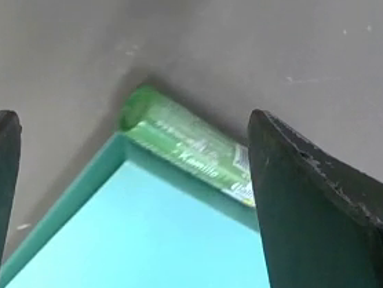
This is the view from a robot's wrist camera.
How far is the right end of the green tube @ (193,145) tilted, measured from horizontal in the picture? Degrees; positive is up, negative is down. -35
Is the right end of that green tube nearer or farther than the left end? farther
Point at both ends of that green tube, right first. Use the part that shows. (263,192) and (127,99)
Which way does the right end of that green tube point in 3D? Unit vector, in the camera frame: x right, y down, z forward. [0.73, 0.49, 0.48]
